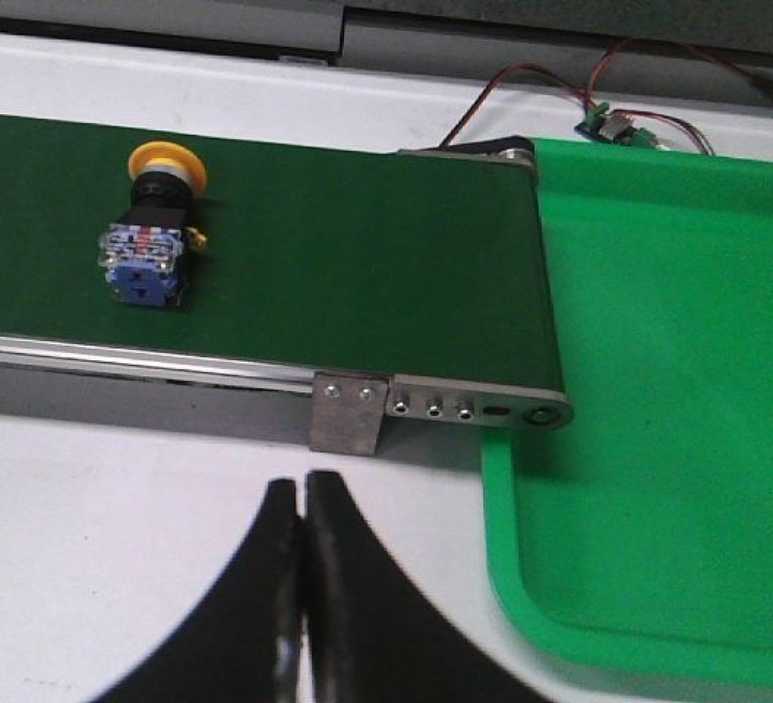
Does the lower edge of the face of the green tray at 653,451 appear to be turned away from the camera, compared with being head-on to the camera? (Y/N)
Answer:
N
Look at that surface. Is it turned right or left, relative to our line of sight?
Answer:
right
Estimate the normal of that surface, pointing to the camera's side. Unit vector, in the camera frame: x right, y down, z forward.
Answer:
[0.07, -0.54, -0.84]
